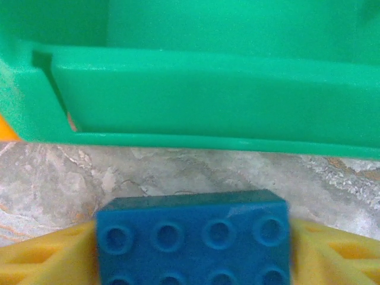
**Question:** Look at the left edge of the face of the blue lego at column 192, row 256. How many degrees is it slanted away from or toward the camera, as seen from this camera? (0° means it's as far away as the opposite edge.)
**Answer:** 1 degree toward

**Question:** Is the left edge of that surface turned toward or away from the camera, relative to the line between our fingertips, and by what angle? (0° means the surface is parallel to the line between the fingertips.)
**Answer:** 1 degree toward

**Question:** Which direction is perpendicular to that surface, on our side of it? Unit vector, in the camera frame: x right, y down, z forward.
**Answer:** x=0.01, y=0.01, z=-1.00

